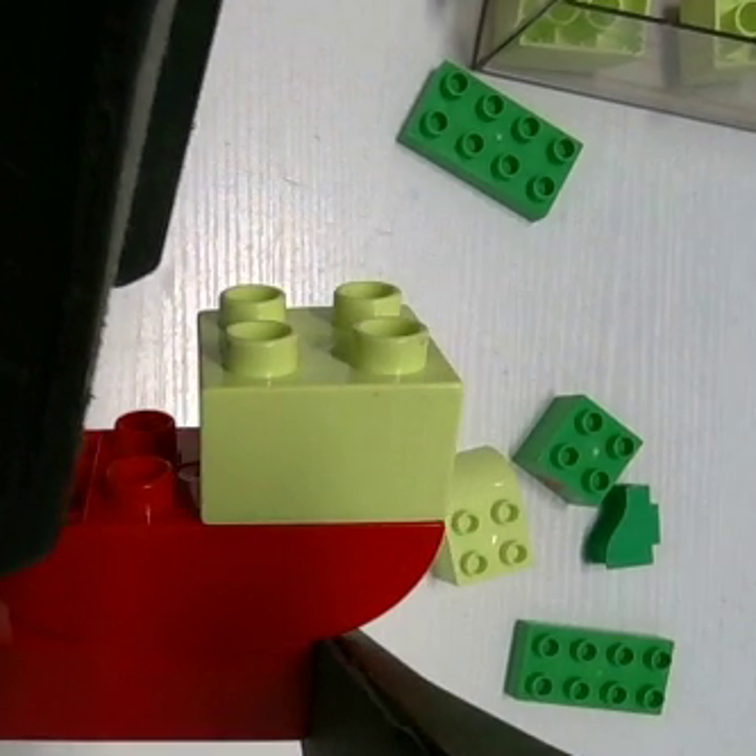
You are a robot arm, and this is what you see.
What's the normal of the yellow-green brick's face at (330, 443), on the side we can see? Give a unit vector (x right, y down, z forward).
x=0.20, y=0.36, z=-0.91
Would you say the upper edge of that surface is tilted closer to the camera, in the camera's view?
Yep
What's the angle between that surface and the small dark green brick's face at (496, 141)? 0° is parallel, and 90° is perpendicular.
25 degrees
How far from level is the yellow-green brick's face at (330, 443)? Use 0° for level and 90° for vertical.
26 degrees
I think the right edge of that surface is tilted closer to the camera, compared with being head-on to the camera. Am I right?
Nope
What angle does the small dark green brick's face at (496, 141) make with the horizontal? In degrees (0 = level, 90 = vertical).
2 degrees
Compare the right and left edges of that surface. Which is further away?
Right
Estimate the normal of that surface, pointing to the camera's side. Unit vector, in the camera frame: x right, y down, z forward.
x=0.31, y=-0.06, z=-0.95
